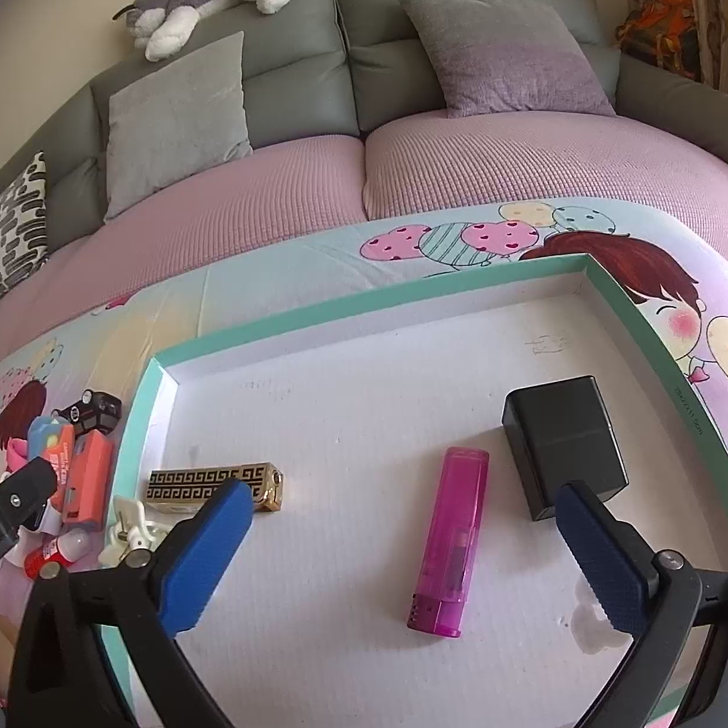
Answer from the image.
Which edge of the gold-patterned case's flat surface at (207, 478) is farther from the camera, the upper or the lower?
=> upper
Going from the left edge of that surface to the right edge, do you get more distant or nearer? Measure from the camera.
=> nearer
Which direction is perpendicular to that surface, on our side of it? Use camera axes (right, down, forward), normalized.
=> [-0.24, -0.62, -0.75]
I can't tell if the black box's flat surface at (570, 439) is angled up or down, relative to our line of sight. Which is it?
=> up
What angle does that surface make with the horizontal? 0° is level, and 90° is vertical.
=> 7°
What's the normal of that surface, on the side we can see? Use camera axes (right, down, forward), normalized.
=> [-0.23, -0.53, -0.81]
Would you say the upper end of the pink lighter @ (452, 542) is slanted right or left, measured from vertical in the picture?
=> right
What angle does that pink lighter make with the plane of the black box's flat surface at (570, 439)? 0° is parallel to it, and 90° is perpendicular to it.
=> 7°
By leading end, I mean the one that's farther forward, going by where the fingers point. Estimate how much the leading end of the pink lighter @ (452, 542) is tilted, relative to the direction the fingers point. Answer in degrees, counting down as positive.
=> -39
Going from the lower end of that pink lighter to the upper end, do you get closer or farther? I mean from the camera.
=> farther
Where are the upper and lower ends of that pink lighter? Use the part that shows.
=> (469, 447) and (431, 635)
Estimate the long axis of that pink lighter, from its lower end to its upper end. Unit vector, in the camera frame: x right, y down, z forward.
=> [0.29, -0.77, 0.57]
